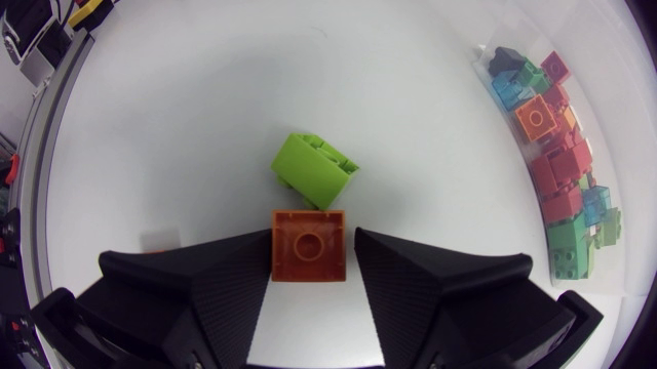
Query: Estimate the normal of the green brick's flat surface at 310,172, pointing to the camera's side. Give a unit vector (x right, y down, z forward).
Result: (-0.25, 0.18, -0.95)
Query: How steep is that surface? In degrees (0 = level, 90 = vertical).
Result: 33°
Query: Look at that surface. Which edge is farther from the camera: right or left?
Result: Left
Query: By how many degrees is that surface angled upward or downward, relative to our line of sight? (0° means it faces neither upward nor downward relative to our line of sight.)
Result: Down by 8°
